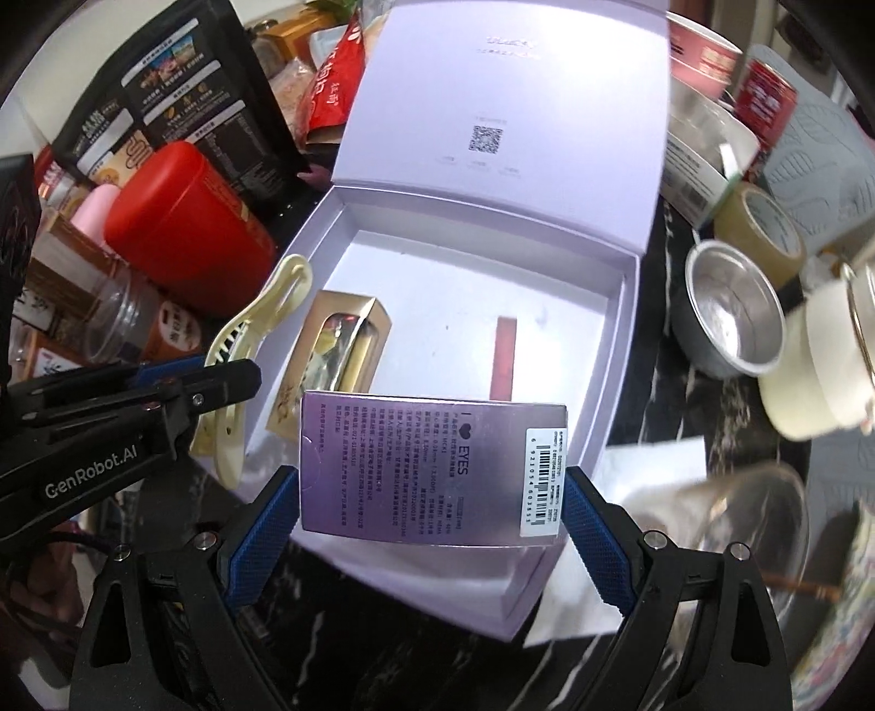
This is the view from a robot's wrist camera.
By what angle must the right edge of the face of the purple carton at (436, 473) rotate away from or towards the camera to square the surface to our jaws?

Turn it 1° away from the camera.

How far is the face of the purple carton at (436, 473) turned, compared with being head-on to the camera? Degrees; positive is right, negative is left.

0

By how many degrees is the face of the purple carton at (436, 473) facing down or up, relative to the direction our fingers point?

21° up.

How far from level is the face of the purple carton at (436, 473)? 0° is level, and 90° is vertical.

13°.

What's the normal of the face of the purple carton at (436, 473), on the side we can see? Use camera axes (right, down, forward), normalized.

x=0.00, y=-0.16, z=-0.99

